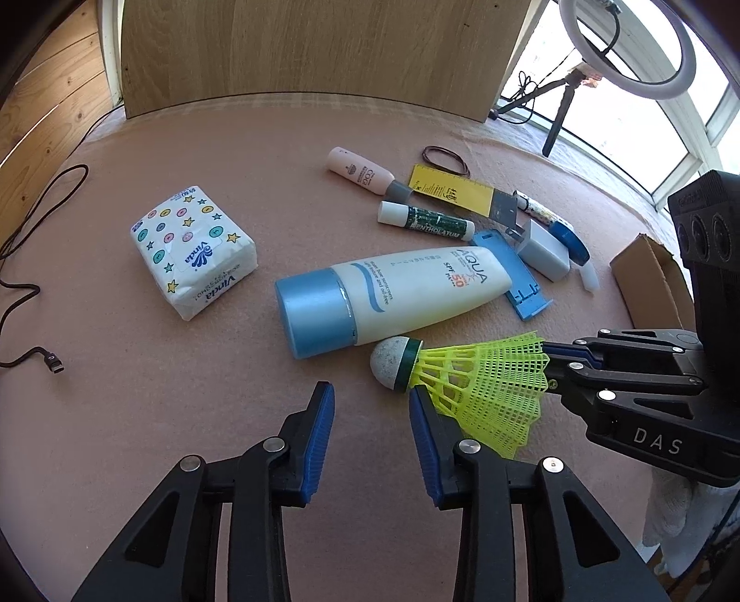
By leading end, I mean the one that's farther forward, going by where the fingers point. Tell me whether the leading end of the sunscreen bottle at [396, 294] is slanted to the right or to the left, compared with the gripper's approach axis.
to the right
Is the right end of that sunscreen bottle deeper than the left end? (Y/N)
Y
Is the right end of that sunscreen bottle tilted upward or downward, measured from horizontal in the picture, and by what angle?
14 deg upward
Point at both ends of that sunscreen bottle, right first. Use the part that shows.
[509, 267] and [282, 323]
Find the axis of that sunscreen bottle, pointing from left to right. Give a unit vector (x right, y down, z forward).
[0.90, -0.22, 0.38]
